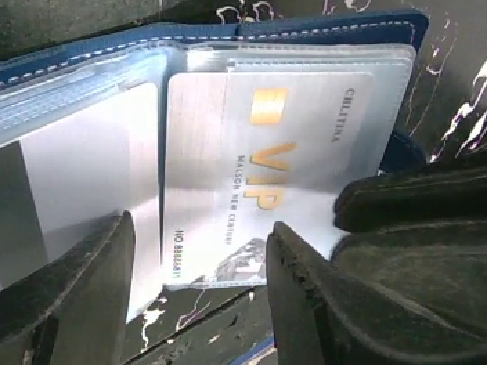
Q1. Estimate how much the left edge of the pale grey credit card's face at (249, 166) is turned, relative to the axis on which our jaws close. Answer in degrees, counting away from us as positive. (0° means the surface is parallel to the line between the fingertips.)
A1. -7

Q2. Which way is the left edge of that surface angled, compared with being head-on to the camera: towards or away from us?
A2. towards

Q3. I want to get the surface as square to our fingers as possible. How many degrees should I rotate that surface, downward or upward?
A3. turn it down by 11°

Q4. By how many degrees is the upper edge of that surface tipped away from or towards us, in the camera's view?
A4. towards by 40°

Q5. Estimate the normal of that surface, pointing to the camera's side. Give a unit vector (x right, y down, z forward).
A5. [0.17, 0.66, -0.73]

